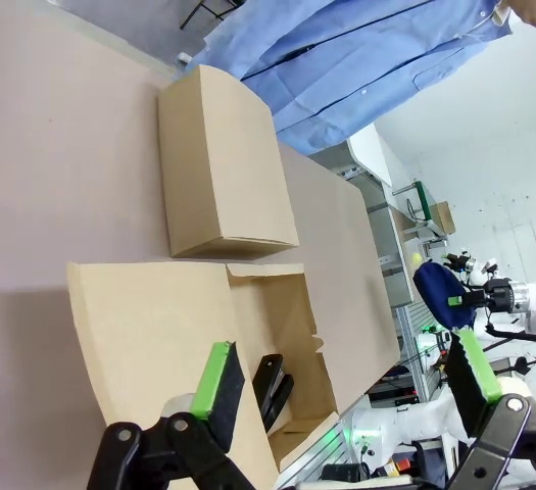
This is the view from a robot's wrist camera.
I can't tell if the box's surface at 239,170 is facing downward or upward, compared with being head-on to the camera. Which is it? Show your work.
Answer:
Normal (right, down, forward): [0.81, -0.25, -0.52]
Result: up
